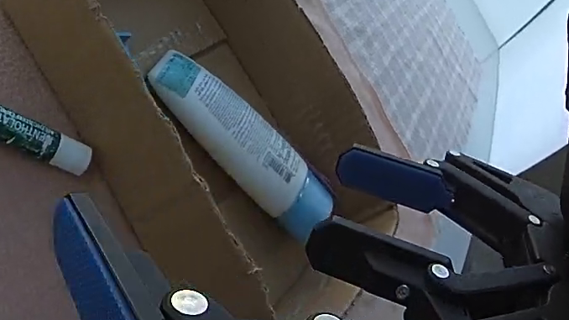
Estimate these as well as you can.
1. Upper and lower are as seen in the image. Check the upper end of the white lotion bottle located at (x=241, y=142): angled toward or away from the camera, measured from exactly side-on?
Toward.
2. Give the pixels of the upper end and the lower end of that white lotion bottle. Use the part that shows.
(x=156, y=62) and (x=319, y=226)
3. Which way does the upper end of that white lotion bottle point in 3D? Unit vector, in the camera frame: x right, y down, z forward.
(-0.70, -0.67, -0.26)
